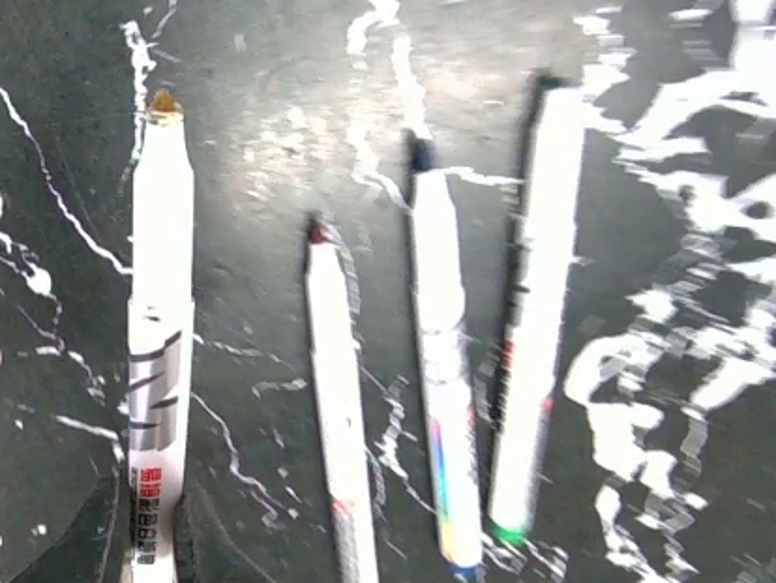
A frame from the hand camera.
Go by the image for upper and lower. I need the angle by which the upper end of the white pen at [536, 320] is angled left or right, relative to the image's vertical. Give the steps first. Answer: Ends: upper [566, 80]; lower [507, 542]
Result: Right by 7°.
